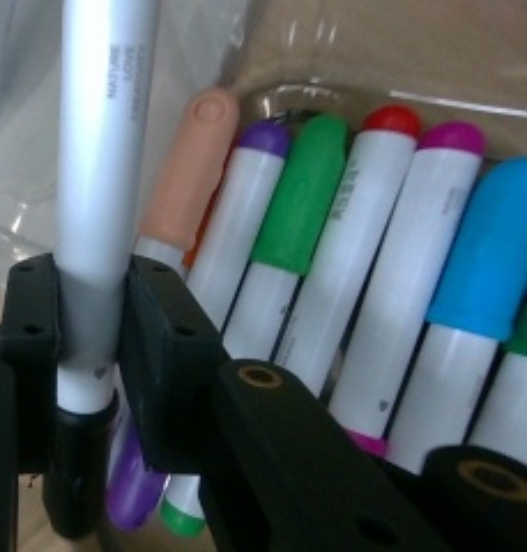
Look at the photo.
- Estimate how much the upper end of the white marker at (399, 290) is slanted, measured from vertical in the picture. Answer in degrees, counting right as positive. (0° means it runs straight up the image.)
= 20
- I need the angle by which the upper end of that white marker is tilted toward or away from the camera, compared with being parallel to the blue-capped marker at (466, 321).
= Away from the camera by 2°
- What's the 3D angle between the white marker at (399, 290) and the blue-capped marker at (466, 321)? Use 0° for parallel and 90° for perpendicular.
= 3°
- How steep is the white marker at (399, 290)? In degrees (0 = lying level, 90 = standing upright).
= 2°
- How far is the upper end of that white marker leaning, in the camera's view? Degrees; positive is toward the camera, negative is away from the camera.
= -5
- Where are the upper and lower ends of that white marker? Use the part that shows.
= (460, 122) and (345, 442)
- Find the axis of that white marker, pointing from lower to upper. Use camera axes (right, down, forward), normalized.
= x=0.29, y=-0.95, z=0.04
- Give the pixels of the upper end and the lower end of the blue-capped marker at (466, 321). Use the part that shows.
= (522, 159) and (416, 472)
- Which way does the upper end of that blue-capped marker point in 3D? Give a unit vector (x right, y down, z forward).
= x=0.26, y=-0.97, z=0.01
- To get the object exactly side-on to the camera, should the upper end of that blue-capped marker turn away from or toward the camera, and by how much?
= Turn it toward the camera by 1°
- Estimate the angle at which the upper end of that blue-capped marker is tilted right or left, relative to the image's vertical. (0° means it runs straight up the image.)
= Right by 19°
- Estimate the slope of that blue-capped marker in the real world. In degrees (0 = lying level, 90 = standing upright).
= 0°
